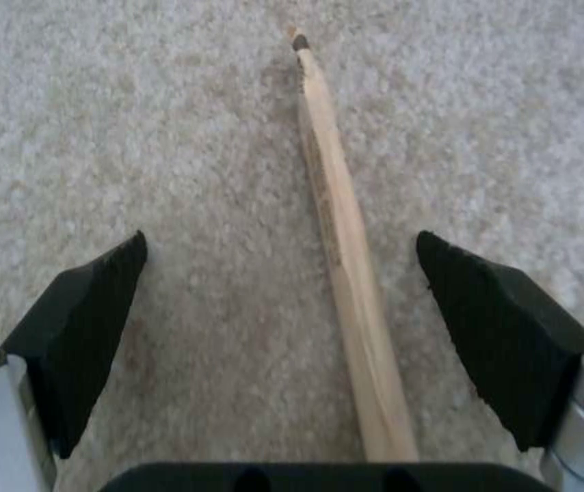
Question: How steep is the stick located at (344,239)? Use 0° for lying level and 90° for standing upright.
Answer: 4°

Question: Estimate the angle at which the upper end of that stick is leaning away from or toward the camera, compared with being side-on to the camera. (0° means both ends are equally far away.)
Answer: 24° away from the camera

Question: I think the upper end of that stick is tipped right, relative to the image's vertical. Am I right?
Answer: no

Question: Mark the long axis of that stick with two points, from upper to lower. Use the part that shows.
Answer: (296,26) and (394,465)

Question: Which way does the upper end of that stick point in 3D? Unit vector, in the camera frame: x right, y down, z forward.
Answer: (-0.21, -0.91, 0.35)

